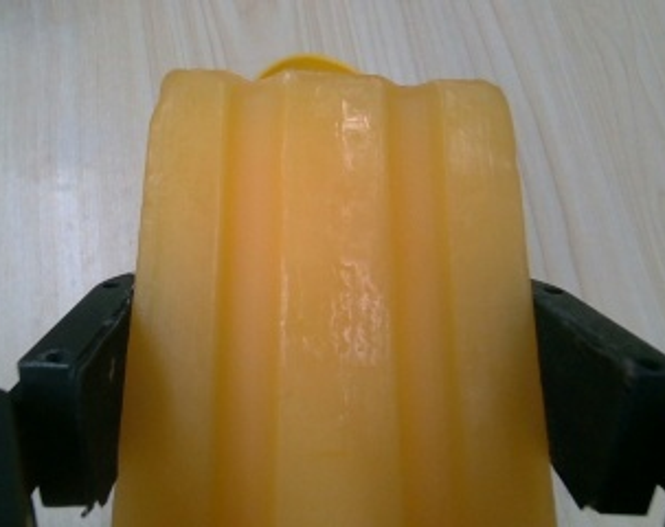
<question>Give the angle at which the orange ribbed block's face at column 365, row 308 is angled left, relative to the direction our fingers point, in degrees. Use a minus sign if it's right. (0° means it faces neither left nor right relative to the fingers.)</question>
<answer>-1</answer>
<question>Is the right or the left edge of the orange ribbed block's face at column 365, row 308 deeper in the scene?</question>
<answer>the right edge</answer>
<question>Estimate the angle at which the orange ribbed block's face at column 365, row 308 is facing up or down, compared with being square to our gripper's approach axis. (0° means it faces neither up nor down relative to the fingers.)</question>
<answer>30 deg up</answer>
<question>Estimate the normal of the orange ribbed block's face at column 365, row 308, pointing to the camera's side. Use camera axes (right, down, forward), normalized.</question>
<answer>x=0.14, y=-0.22, z=-0.97</answer>
